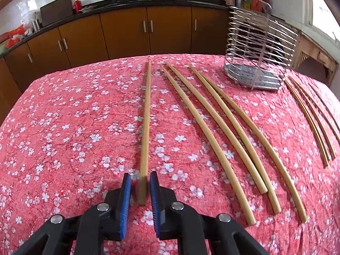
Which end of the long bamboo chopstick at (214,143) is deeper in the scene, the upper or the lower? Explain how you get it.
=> Ends: upper (162,68); lower (252,225)
Axis, lower to upper (right, down, forward): x=-0.33, y=-0.71, z=0.62
Result: the upper end
